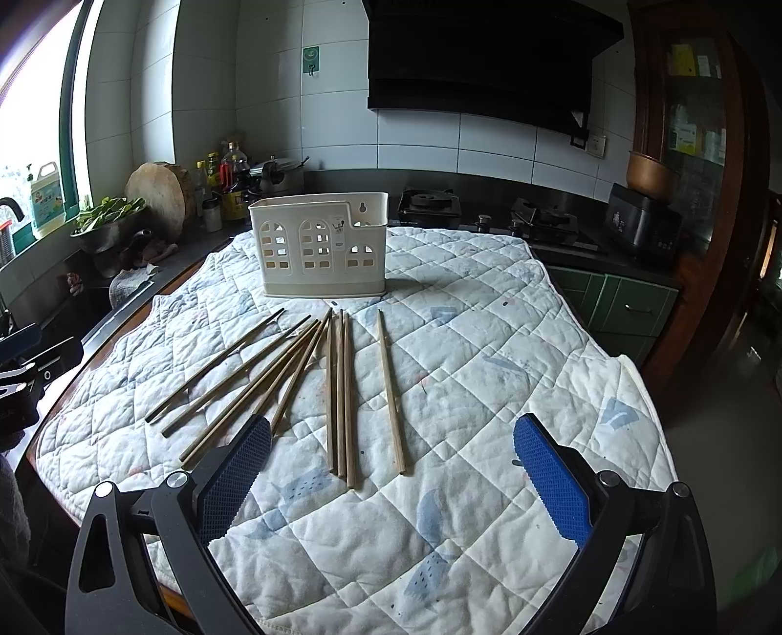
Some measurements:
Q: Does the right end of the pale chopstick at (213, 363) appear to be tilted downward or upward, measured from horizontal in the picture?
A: Up
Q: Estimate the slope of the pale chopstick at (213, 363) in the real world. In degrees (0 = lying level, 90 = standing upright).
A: 0°
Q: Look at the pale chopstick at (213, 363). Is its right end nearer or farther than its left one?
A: Farther
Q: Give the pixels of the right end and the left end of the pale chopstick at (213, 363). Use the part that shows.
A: (284, 309) and (146, 420)
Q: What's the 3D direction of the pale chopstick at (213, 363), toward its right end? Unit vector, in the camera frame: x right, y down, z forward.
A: (0.46, -0.49, 0.74)
